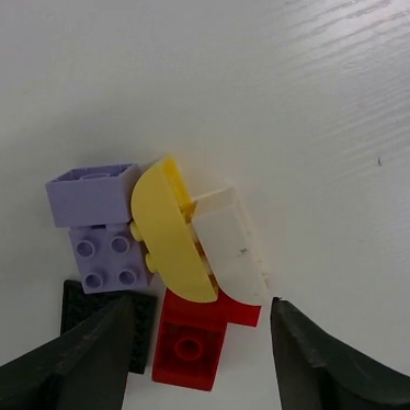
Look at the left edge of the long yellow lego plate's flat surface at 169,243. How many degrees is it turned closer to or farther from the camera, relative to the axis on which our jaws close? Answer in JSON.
{"direction": "farther", "degrees": 4}

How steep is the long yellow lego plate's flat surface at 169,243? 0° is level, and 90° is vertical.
1 degree

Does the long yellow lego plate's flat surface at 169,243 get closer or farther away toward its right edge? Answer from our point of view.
closer

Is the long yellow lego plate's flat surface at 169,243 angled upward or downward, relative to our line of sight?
down

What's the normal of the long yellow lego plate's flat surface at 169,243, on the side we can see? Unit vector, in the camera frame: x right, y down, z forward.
[-0.10, 0.27, -0.96]

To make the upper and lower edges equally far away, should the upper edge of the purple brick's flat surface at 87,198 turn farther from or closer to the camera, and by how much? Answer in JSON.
{"turn": "farther", "degrees": 15}

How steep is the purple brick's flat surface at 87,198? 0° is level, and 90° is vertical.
0 degrees

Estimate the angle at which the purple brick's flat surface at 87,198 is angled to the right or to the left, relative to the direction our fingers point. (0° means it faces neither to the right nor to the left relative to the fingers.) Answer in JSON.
{"direction": "left", "degrees": 3}

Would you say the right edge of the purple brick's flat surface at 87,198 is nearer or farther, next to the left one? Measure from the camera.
nearer

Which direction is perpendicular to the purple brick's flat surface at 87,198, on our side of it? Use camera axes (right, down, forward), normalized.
[-0.07, 0.26, -0.96]

